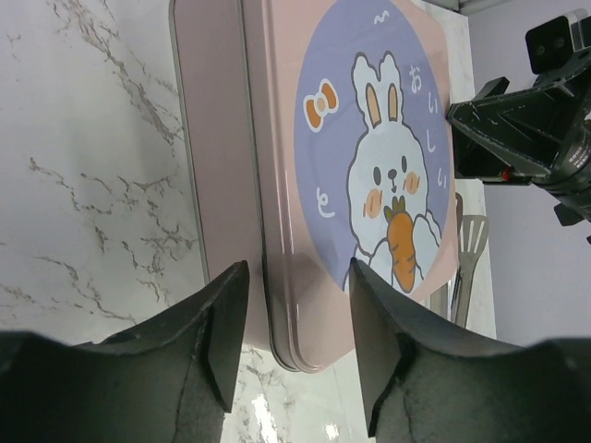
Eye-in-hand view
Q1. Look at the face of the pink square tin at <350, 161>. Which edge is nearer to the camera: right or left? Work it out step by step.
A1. Normal (right, down, forward): x=0.73, y=0.02, z=-0.68
Result: The left edge

